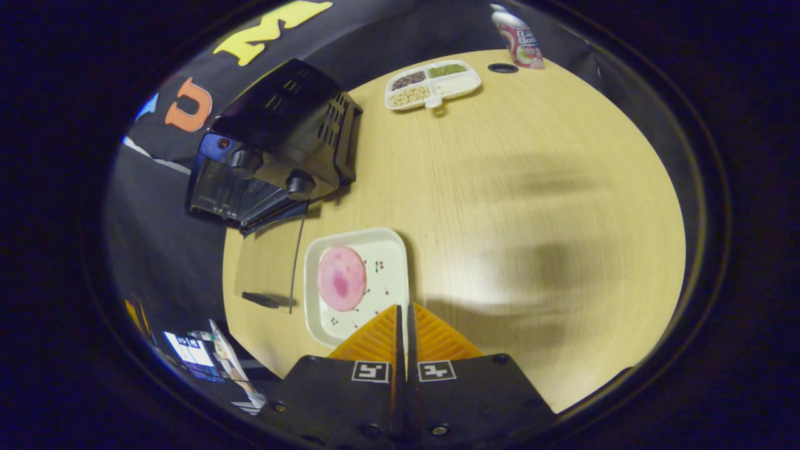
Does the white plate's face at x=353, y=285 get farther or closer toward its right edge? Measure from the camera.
Closer

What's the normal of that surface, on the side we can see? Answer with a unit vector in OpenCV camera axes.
(-0.43, -0.22, -0.87)

